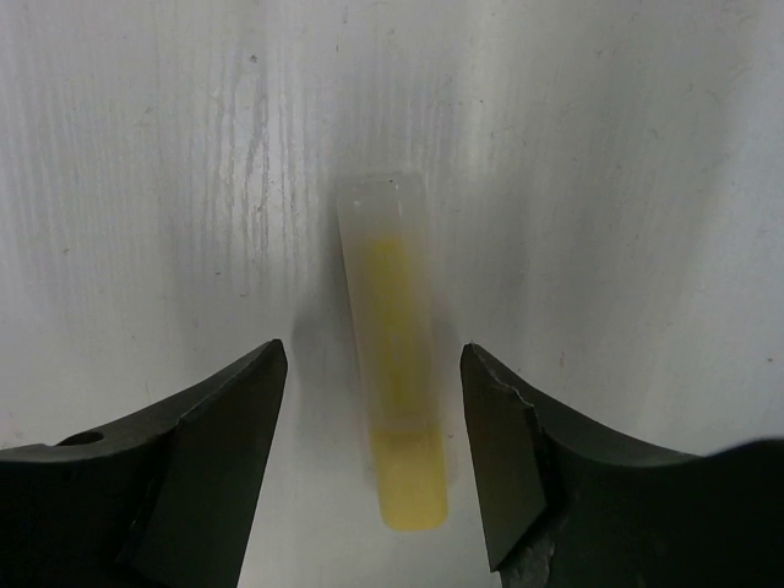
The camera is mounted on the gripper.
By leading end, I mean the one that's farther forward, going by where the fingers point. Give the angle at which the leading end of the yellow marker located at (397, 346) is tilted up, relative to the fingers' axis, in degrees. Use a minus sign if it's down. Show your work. Ends: upper (380, 174); lower (415, 529)
Axis, lower to upper (right, down, forward): (-0.10, -0.98, -0.15)
Fingers: (0.01, -0.77, 0.64)
Result: 48
